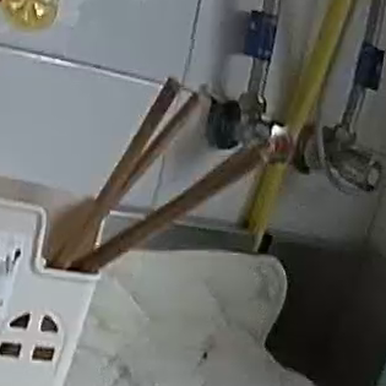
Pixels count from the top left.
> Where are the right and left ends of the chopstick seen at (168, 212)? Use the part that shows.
(263, 149) and (72, 275)
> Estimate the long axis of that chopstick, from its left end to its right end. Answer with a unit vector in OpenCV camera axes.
(0.80, -0.53, -0.28)
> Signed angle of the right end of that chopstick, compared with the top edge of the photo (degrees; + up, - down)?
33
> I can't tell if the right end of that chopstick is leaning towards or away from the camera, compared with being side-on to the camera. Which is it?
Towards.
